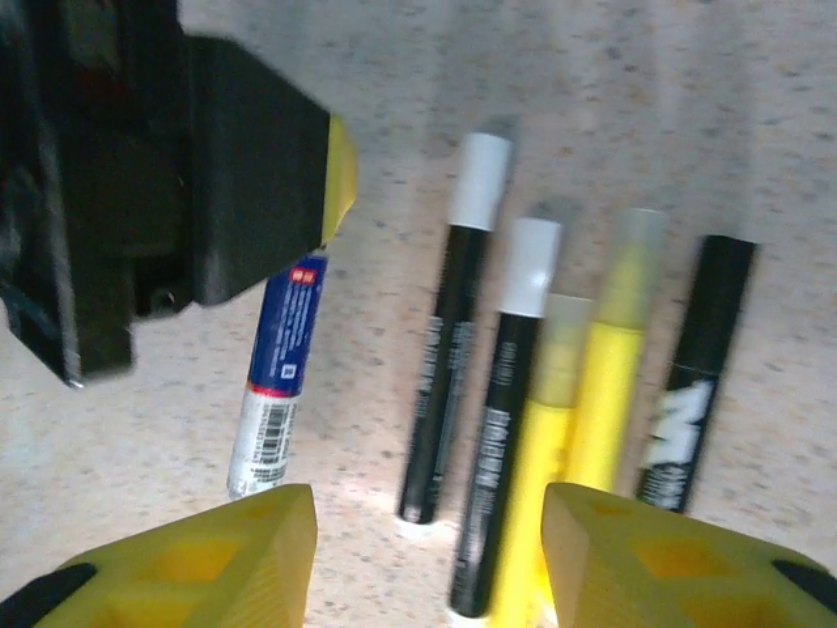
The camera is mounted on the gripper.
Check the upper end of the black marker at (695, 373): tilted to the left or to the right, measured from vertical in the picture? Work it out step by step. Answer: Ends: upper (732, 237); lower (658, 507)
Result: to the right
